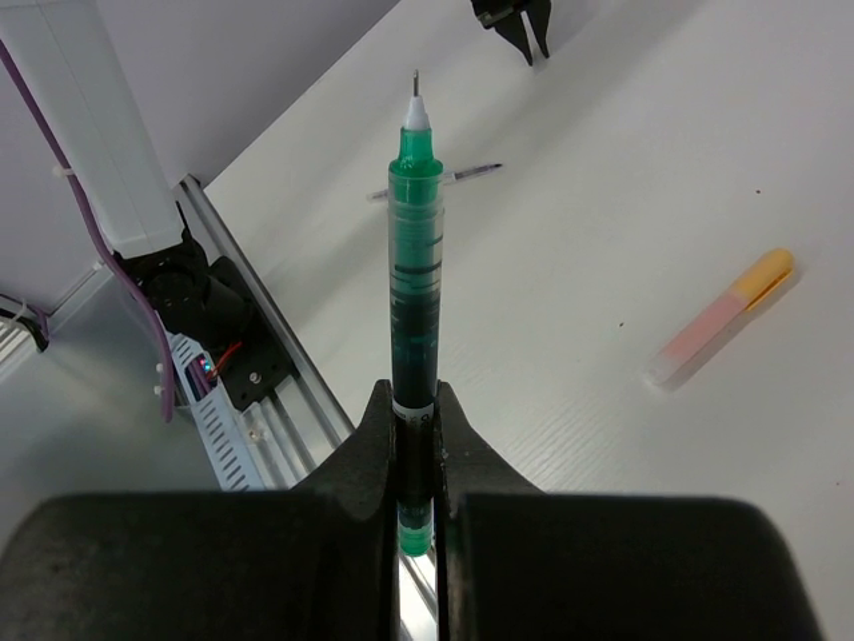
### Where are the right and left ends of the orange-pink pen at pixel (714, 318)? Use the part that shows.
(789, 251) and (647, 378)

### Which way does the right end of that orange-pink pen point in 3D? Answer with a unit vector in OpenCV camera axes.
(0.71, -0.69, -0.12)

